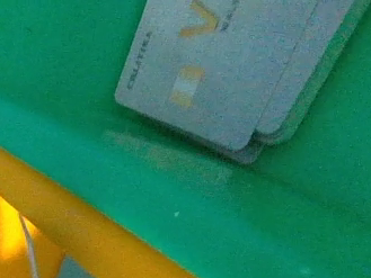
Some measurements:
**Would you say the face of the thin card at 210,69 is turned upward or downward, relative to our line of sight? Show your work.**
Normal (right, down, forward): x=-0.52, y=-0.17, z=-0.84
Result: upward

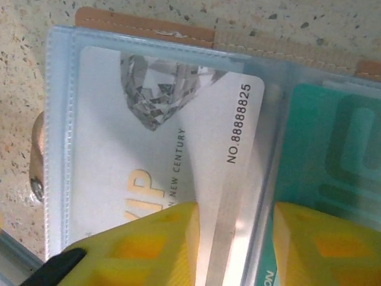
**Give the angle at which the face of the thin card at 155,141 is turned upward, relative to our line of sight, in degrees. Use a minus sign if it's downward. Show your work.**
Normal (right, down, forward): x=-0.22, y=0.30, z=-0.93
Result: -18

